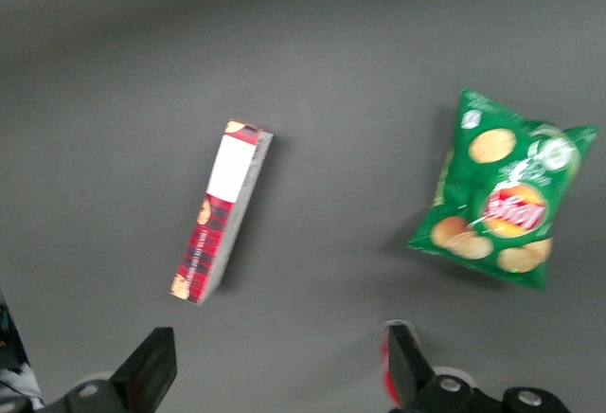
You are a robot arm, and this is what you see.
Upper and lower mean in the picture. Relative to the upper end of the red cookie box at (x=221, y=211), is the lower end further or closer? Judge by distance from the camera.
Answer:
further
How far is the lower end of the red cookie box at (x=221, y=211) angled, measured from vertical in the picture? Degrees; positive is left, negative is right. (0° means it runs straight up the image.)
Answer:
18
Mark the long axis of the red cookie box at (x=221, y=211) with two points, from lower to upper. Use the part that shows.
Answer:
(x=191, y=303) and (x=250, y=124)
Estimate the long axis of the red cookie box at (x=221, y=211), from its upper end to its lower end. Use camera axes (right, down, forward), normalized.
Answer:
[-0.34, 0.93, 0.16]
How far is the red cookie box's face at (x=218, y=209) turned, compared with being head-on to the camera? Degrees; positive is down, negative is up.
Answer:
9
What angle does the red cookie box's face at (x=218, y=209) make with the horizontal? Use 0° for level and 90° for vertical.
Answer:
7°
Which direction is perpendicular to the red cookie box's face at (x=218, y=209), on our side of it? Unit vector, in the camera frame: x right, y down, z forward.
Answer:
[-0.03, 0.15, -0.99]
